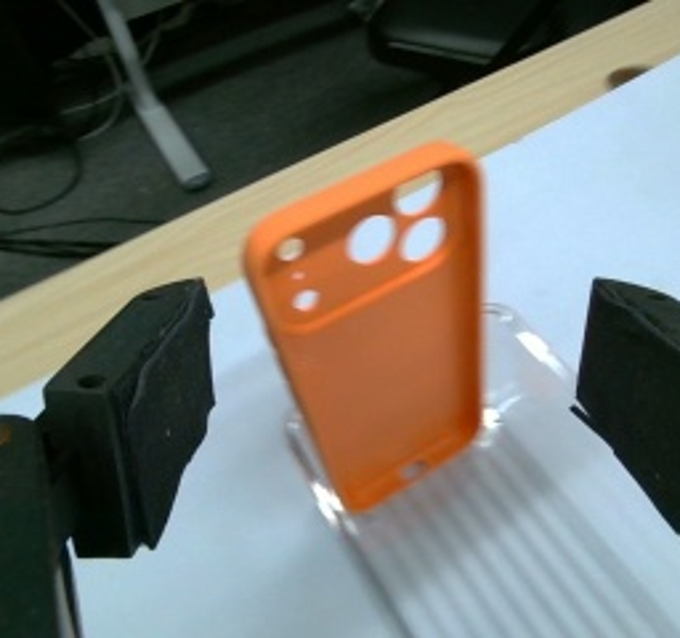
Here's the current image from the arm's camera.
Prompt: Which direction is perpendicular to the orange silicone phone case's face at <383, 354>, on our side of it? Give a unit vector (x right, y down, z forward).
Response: x=0.45, y=0.56, z=-0.70

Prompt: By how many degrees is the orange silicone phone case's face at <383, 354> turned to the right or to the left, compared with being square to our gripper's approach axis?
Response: right by 30°

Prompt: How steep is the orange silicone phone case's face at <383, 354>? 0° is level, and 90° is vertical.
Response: 79°

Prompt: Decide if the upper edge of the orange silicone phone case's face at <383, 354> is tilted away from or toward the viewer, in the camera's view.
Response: toward

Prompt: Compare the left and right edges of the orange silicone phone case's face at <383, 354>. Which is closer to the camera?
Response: left

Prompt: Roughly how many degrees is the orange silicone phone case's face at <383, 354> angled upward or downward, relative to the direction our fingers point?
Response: down by 21°

